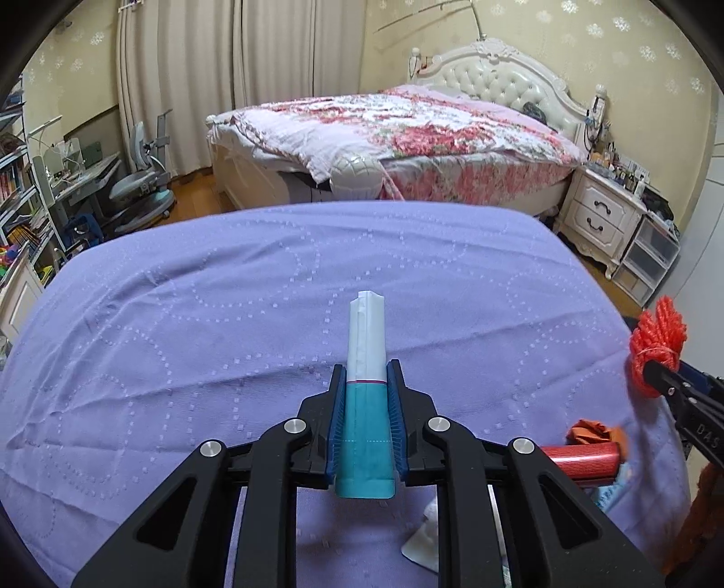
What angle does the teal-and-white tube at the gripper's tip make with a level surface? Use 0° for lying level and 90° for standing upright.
0°
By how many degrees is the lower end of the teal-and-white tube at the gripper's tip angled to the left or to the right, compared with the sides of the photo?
1° left
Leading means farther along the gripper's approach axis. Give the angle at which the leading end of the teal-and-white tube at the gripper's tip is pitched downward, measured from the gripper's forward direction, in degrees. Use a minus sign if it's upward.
-32
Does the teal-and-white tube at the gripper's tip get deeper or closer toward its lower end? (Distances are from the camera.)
closer
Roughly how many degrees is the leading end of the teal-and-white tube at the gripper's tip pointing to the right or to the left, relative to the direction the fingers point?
1° right
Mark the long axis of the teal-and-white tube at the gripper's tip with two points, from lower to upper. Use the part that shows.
(365, 498) and (368, 290)
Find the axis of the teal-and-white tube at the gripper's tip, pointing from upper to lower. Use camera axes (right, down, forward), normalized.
x=-0.02, y=0.71, z=-0.70
